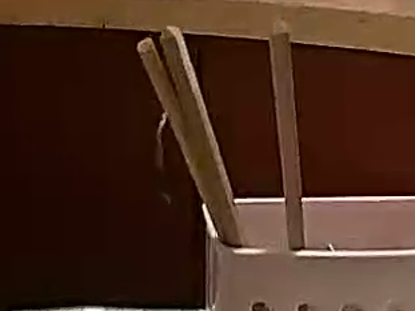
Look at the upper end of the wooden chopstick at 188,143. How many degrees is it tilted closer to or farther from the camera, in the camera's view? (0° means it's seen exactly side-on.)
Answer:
33° closer to the camera.
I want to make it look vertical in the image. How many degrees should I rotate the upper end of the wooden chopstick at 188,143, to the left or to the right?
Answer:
Turn it 24° to the right.
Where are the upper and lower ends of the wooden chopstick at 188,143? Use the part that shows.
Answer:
142,39 and 234,247
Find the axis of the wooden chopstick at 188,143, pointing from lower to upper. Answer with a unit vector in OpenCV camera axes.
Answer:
(-0.33, -0.76, -0.56)
